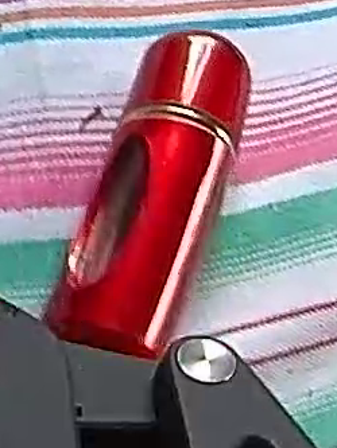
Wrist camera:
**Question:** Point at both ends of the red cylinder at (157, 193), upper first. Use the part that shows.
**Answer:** (208, 32) and (92, 349)

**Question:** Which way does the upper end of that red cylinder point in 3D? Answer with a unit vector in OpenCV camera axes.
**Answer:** (0.30, -0.86, 0.42)

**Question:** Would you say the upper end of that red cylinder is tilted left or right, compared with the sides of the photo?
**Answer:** right

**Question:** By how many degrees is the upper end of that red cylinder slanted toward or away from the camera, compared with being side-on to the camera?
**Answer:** away from the camera by 28°

